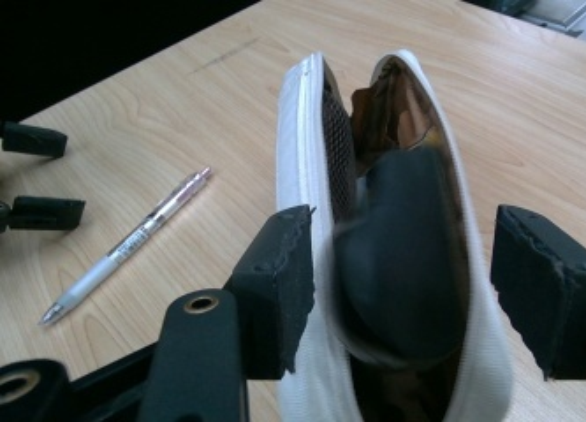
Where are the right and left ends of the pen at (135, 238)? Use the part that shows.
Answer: (210, 167) and (42, 326)
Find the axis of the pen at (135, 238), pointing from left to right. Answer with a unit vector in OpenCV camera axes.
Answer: [0.59, -0.72, 0.36]
